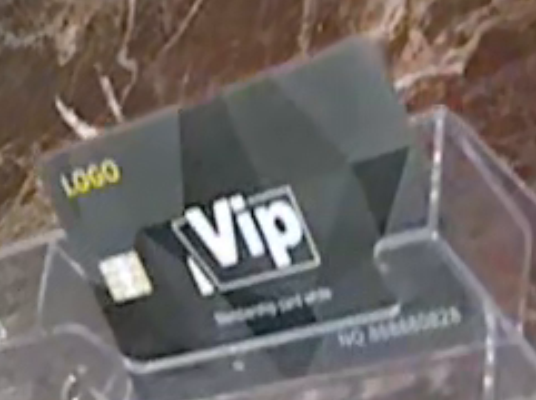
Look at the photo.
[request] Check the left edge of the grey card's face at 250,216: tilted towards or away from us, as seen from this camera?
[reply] Away
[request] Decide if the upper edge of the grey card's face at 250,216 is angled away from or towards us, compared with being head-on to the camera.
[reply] Towards
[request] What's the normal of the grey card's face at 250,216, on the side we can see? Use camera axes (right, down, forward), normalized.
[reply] [-0.52, 0.35, -0.78]
